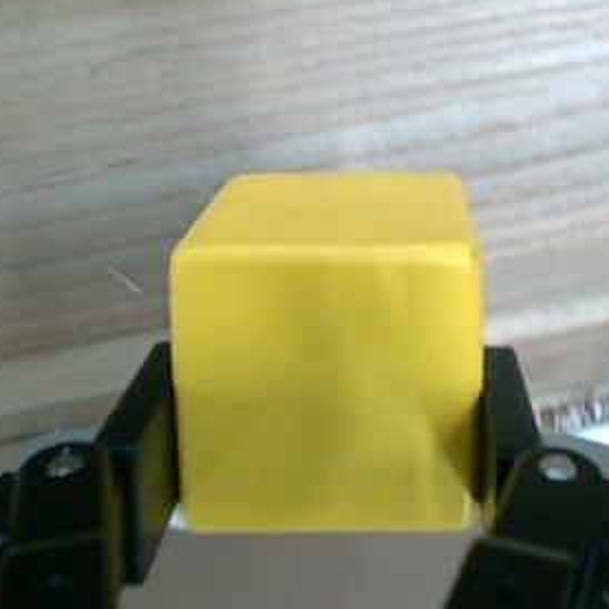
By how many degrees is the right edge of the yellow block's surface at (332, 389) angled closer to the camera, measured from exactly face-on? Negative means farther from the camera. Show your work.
Normal (right, down, forward): x=-0.13, y=0.37, z=-0.92
Result: 6
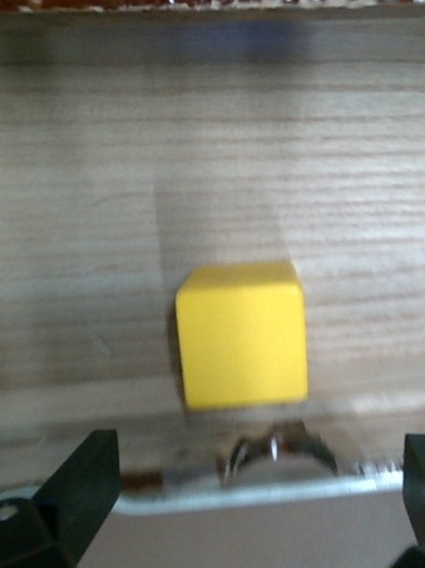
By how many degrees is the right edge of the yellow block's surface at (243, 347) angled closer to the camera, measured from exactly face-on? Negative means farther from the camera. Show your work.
Normal (right, down, forward): x=-0.10, y=0.22, z=-0.97
Result: 2
